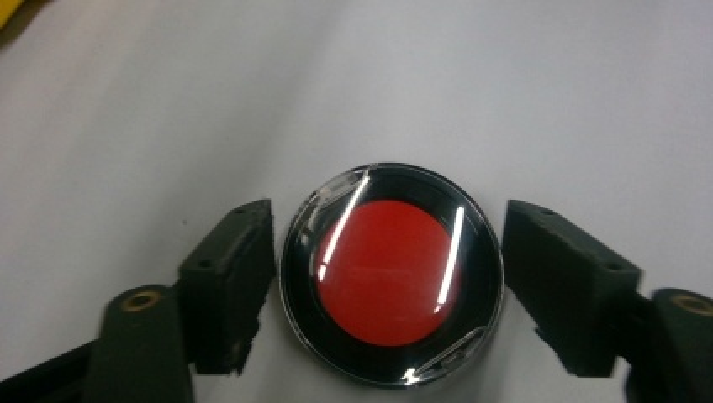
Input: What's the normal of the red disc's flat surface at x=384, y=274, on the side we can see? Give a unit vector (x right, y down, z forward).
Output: [-0.01, -0.30, -0.95]
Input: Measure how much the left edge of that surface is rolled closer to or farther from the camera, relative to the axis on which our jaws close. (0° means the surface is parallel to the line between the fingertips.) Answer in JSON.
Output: {"direction": "farther", "degrees": 1}
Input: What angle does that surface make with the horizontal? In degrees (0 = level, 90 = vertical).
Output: 0°
